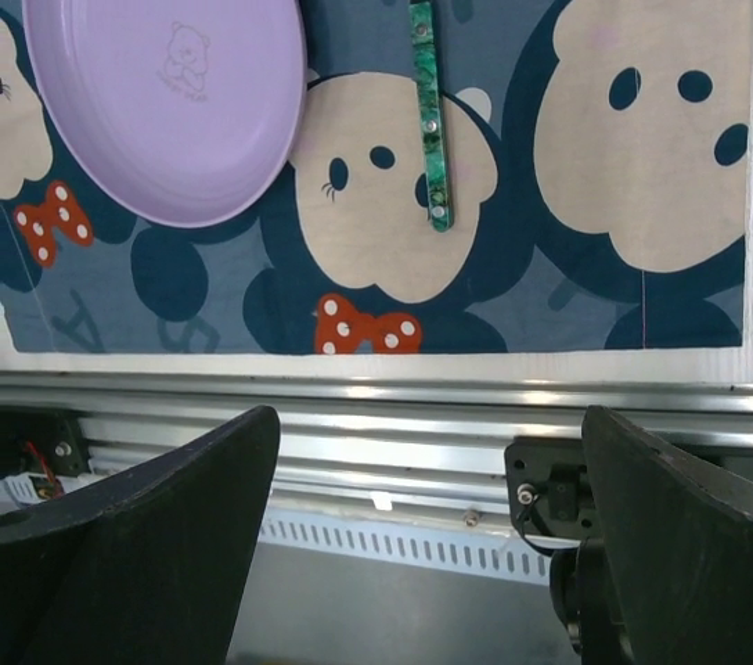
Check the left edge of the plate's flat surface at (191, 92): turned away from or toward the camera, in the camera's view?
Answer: away
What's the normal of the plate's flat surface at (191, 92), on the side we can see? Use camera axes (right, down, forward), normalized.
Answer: [-0.45, 0.35, -0.83]
